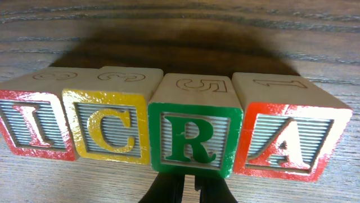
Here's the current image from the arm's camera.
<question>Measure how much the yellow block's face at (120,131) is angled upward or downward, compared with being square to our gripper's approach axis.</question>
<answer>Downward by 2 deg.</answer>
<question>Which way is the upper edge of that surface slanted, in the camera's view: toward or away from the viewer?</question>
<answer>Toward the viewer.</answer>
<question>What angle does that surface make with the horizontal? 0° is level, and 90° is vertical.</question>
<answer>1 deg.</answer>
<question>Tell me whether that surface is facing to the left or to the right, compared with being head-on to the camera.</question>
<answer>To the left.</answer>
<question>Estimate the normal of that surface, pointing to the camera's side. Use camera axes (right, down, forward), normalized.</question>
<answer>(-0.10, 0.45, -0.89)</answer>
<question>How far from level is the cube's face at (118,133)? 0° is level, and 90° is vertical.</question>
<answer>2 deg.</answer>
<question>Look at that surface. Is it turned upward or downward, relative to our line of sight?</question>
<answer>Downward.</answer>
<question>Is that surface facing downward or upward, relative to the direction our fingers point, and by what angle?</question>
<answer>Downward by 2 deg.</answer>
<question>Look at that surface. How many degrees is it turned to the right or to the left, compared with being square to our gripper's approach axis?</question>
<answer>To the left by 7 deg.</answer>
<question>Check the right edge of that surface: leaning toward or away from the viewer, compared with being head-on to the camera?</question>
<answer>Toward the viewer.</answer>
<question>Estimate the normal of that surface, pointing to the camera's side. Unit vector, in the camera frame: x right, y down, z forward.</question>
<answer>(-0.12, 0.45, -0.88)</answer>
